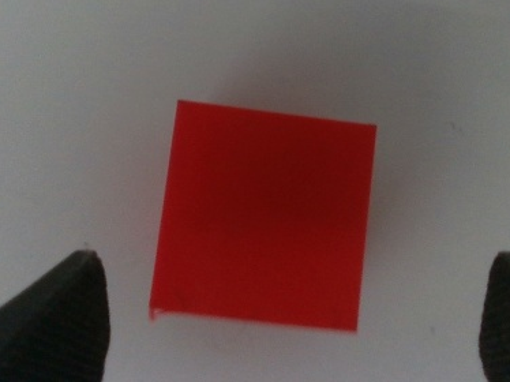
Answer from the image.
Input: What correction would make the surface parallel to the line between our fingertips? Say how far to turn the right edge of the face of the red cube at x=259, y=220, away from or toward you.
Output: Turn it toward me by 4°.
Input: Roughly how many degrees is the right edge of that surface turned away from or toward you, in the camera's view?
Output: Away by 4°.
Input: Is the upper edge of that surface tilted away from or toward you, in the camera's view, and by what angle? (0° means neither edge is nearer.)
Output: Toward by 5°.
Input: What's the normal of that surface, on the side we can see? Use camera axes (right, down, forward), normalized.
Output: [0.05, 0.03, -1.00]
